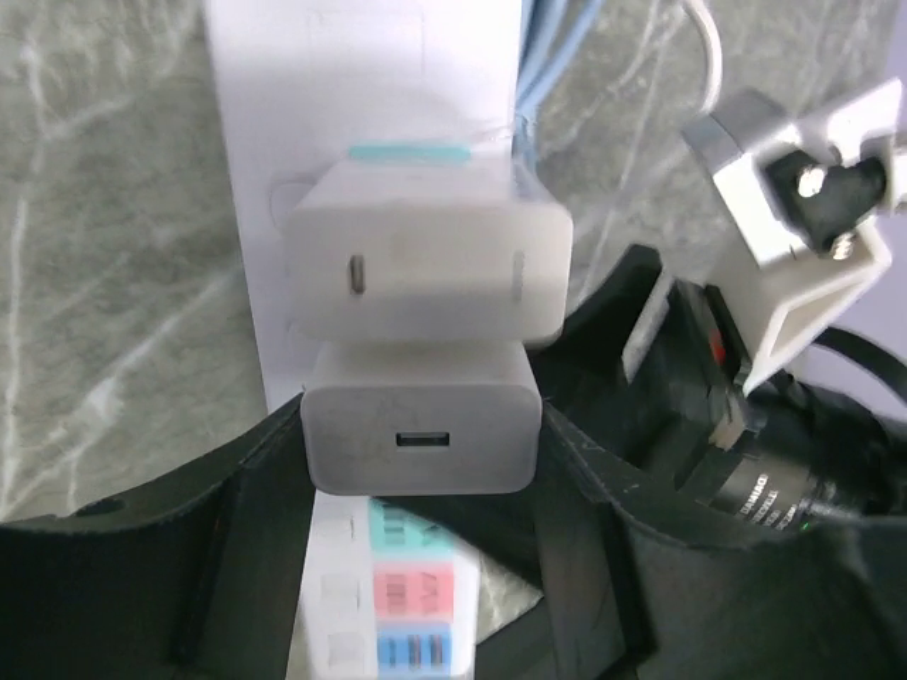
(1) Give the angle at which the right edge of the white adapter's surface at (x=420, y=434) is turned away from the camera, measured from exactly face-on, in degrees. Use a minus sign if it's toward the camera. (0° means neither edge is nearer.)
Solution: 0
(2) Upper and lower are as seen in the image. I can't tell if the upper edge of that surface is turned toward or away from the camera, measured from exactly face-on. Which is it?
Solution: toward
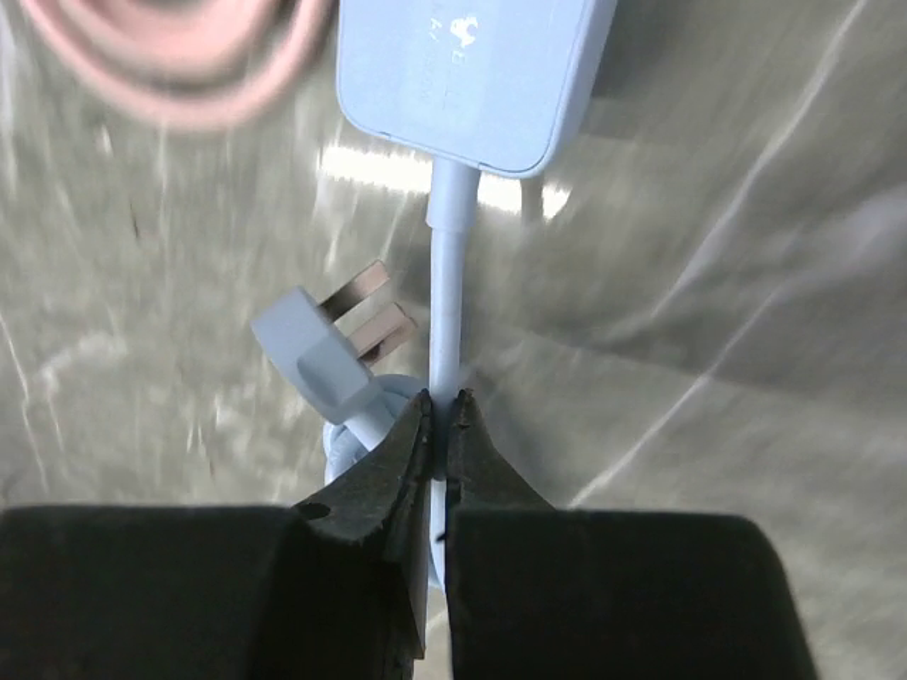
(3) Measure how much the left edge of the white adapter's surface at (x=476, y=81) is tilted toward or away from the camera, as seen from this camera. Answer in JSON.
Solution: {"direction": "away", "degrees": 22}
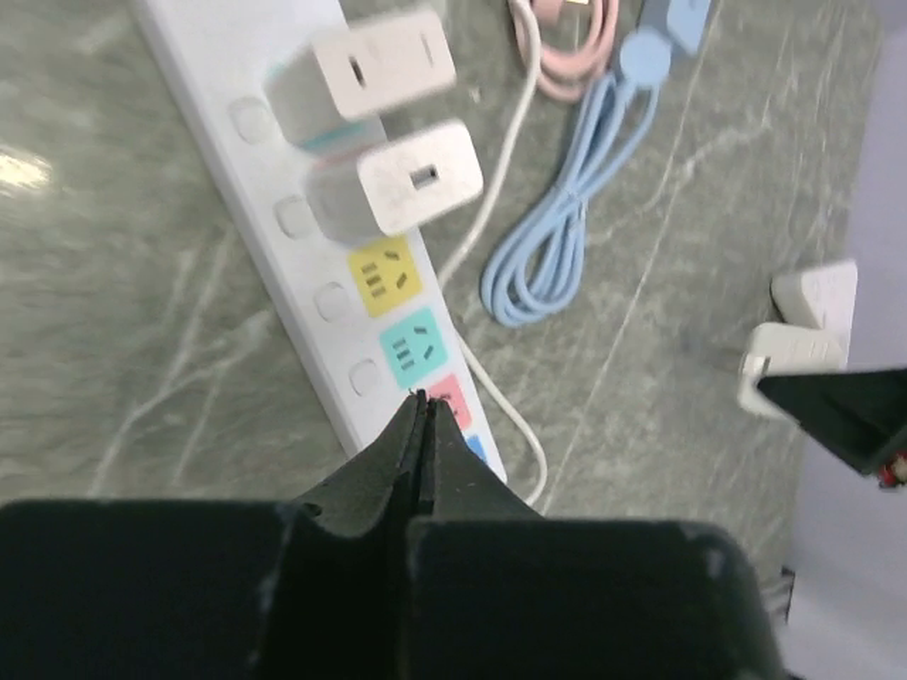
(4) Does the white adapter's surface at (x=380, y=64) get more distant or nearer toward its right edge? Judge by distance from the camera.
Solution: more distant
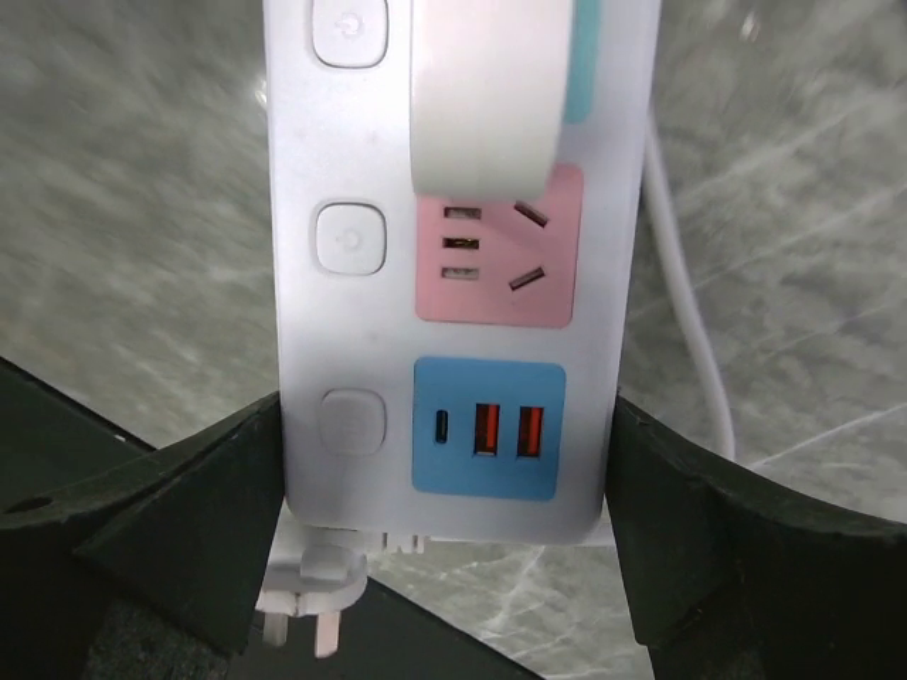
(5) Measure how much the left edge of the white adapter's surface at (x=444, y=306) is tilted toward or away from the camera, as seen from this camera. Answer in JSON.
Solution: {"direction": "away", "degrees": 7}
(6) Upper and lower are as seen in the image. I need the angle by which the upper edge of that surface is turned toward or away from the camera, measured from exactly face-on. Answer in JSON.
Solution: {"direction": "toward", "degrees": 11}
